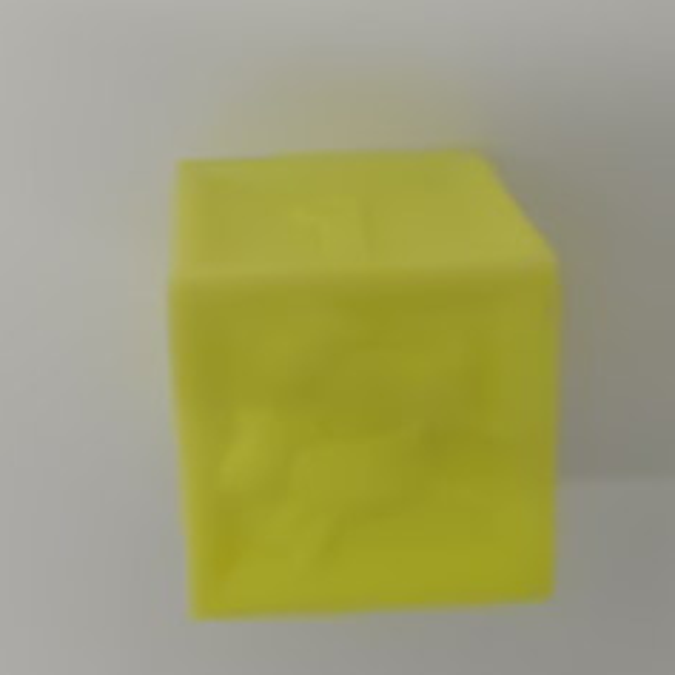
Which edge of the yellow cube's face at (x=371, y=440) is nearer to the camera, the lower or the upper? upper
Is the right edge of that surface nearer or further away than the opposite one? further away
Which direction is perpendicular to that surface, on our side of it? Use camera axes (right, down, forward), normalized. [0.11, 0.40, -0.91]
